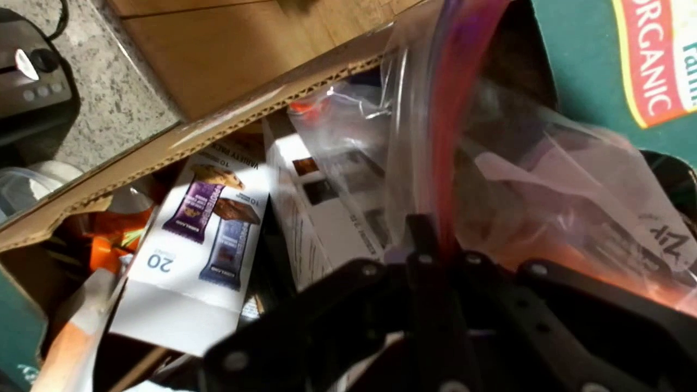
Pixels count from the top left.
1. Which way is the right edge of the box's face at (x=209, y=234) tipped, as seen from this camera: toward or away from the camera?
away
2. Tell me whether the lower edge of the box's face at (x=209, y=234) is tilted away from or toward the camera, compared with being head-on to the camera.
toward
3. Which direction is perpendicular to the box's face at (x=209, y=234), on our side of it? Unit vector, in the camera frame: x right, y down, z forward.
x=0.53, y=-0.61, z=-0.59
